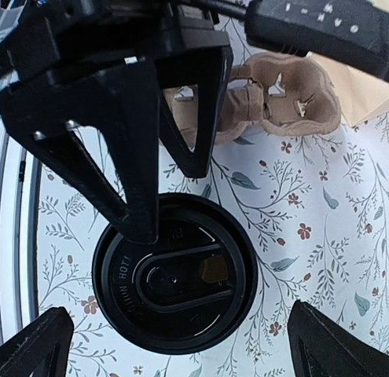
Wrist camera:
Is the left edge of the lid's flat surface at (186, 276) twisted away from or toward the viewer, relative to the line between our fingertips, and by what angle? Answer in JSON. {"direction": "toward", "degrees": 1}
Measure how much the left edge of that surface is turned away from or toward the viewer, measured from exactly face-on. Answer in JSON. {"direction": "toward", "degrees": 2}
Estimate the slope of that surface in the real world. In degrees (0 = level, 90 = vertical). 2°.
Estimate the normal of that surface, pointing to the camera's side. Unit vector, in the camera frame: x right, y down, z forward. [0.07, -0.19, -0.98]
